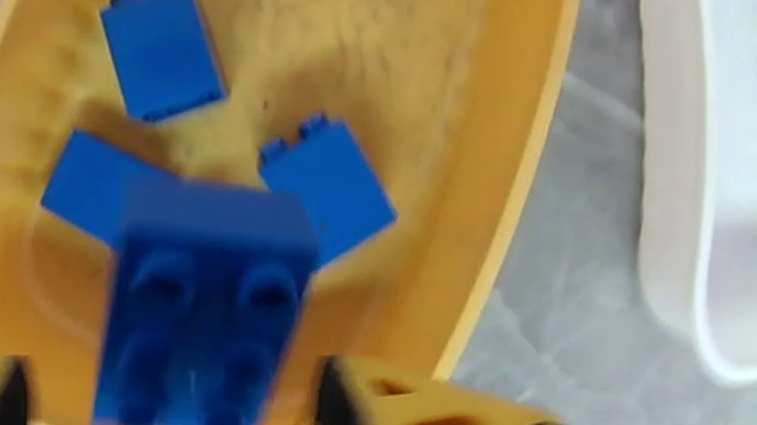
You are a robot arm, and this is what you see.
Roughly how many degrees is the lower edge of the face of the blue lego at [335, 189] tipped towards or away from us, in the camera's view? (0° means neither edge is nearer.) away from us by 3 deg
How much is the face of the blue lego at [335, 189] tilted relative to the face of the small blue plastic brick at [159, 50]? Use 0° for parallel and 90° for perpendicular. 1 deg
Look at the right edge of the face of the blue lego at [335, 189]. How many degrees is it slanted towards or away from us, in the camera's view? away from us by 5 deg
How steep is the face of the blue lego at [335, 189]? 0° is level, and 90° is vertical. 0 deg
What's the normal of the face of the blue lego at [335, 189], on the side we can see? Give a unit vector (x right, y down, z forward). x=0.16, y=0.09, z=-0.98
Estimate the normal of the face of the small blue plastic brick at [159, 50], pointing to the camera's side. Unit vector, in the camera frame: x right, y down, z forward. x=0.14, y=0.08, z=-0.99
